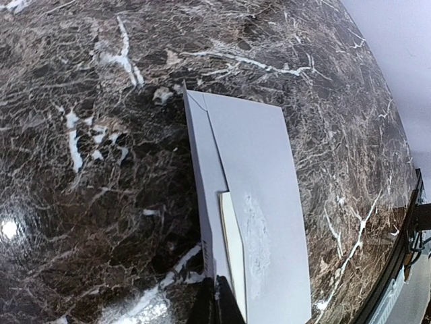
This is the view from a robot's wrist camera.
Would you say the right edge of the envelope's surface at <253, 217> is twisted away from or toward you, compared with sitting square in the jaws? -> away
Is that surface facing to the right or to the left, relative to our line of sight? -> right
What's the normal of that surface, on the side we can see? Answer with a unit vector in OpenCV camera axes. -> [0.55, -0.21, -0.81]
